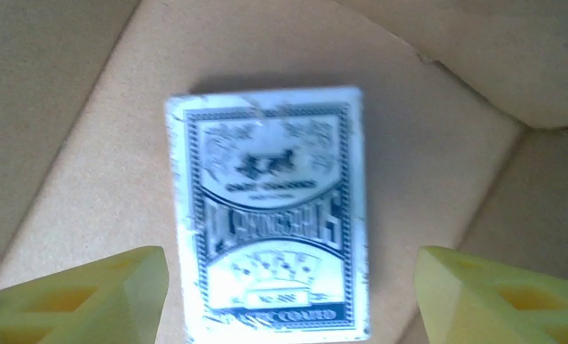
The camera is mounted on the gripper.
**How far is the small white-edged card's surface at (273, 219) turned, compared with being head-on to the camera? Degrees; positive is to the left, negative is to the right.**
0

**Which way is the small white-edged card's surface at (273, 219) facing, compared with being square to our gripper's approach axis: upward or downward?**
up

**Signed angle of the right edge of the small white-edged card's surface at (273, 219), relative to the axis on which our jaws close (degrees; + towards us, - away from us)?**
-3

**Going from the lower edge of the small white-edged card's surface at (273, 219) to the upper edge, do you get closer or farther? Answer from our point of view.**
closer

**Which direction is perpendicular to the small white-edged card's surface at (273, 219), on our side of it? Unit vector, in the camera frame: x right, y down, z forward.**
[0.03, 0.19, -0.98]

